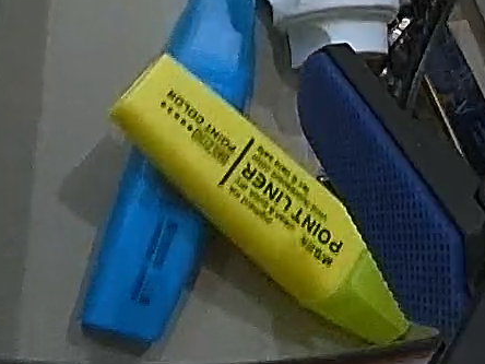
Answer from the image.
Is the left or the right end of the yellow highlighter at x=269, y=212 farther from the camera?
right

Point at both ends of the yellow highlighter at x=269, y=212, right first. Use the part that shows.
x=403, y=335 and x=135, y=82

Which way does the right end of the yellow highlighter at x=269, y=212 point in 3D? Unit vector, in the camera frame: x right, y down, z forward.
[0.70, 0.68, 0.22]

